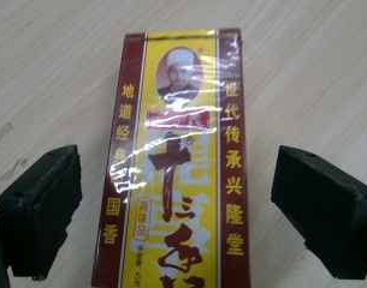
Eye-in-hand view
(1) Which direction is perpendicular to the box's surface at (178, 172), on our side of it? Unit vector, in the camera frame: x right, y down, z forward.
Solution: (-0.05, -0.30, -0.95)
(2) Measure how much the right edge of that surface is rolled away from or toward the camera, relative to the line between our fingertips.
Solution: Toward by 9°.
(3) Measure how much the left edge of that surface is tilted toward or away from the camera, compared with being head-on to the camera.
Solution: Away by 4°.
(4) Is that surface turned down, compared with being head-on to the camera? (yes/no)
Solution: No.
